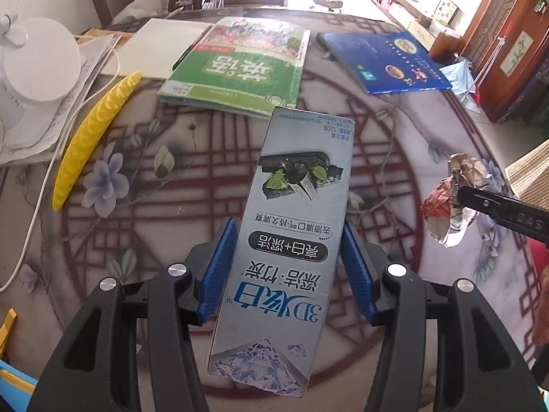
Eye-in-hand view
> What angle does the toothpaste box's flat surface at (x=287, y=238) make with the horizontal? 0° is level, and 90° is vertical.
12°
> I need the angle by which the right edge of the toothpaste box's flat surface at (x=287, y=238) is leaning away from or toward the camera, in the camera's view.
1° toward the camera
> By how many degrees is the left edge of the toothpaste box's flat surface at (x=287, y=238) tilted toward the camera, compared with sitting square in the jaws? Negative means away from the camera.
-2
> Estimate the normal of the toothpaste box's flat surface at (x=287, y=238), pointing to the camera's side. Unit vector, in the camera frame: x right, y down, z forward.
[-0.07, -0.24, -0.97]
